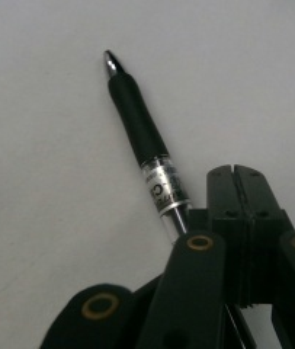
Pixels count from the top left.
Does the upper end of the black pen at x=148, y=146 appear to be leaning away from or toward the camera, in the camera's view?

Away.

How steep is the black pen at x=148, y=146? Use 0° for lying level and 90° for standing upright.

2 degrees.

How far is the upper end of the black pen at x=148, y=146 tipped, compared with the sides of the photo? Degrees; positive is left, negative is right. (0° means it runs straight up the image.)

23

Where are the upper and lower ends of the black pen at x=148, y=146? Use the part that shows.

x=107, y=51 and x=186, y=234

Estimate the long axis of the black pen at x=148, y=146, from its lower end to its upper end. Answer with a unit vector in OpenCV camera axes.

x=-0.36, y=-0.87, z=0.33

